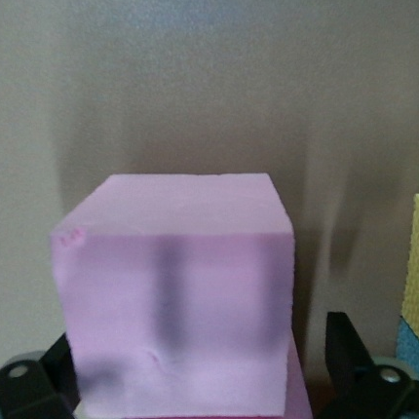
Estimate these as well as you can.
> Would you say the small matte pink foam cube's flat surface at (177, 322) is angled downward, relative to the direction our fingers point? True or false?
True
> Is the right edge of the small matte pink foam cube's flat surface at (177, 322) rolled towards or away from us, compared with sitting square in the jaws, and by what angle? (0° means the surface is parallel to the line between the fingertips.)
Away by 1°
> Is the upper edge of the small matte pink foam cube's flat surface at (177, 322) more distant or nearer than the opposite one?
Nearer
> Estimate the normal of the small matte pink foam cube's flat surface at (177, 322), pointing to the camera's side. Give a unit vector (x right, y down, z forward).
x=-0.06, y=0.35, z=-0.94
